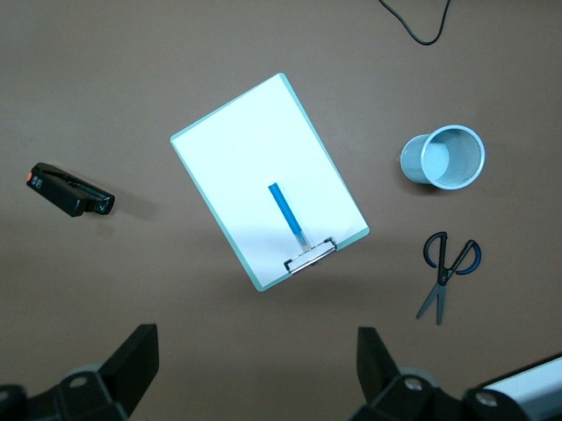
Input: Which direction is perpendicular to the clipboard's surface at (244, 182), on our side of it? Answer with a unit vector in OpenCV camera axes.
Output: (-0.05, 0.08, -1.00)
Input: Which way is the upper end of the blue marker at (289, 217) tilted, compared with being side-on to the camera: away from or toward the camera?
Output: Toward the camera
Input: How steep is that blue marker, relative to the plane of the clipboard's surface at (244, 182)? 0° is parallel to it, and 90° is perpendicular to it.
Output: 4 degrees
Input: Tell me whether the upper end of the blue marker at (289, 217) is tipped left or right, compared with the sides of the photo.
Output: Left
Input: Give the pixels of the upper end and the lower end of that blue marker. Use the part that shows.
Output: (271, 184) and (307, 250)
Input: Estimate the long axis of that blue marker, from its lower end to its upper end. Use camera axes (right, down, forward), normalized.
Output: (-0.47, -0.87, -0.13)
